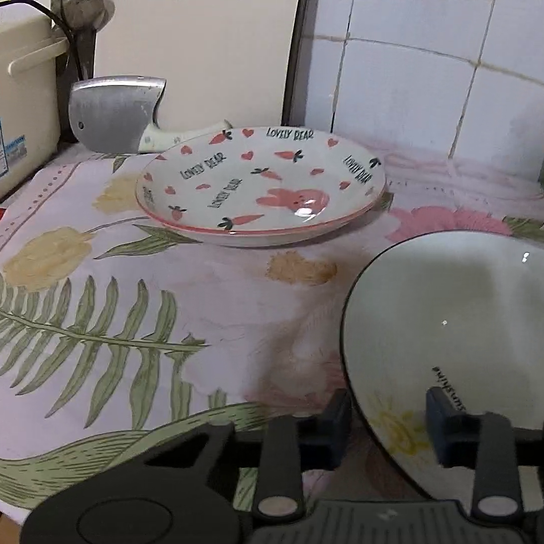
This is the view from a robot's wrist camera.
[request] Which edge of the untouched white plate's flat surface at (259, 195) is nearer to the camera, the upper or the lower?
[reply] Lower
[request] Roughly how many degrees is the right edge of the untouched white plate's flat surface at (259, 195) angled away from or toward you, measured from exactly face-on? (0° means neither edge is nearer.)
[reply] Toward by 3 degrees
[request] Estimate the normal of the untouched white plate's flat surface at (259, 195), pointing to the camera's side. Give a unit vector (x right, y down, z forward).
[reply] x=-0.03, y=-0.76, z=-0.65
